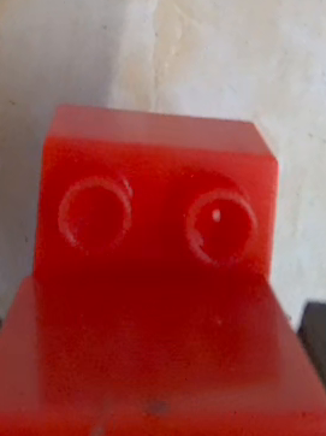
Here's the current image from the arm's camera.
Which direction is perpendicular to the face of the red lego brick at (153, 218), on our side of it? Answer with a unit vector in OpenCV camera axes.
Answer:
[0.07, 0.10, -0.99]
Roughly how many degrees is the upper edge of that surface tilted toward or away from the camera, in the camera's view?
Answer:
toward the camera by 6°
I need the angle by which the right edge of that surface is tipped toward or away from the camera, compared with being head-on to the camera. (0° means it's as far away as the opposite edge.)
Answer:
away from the camera by 4°
